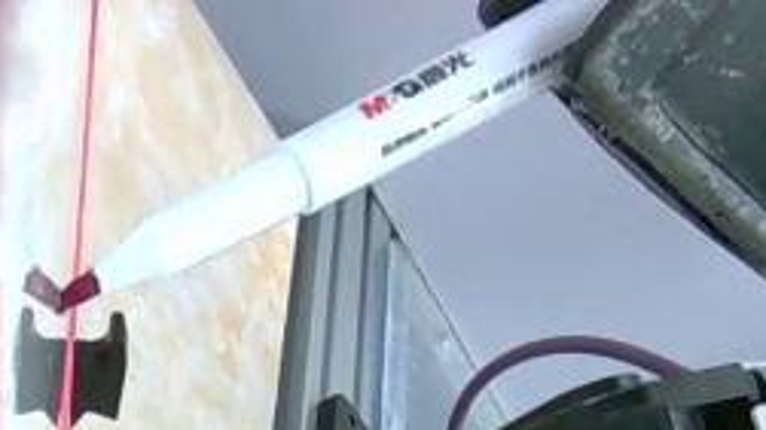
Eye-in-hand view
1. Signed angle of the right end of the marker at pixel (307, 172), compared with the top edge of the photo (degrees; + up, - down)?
28
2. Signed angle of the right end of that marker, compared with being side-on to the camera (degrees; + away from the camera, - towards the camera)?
20
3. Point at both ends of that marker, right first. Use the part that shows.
(606, 15) and (57, 302)
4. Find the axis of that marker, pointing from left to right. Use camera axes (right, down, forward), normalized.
(0.85, -0.39, 0.37)
